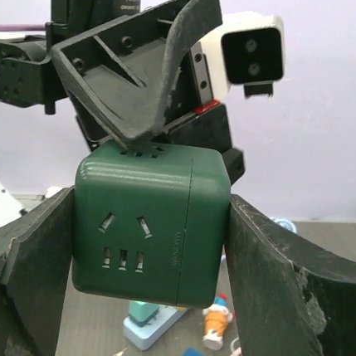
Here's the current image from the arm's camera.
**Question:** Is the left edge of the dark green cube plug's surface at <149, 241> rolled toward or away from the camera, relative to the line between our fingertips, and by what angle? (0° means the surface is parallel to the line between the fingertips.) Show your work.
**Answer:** Normal (right, down, forward): (-0.05, 0.20, -0.98)
Line between the fingertips: (1.00, 0.00, 0.06)
Result: Away from the camera by 6°

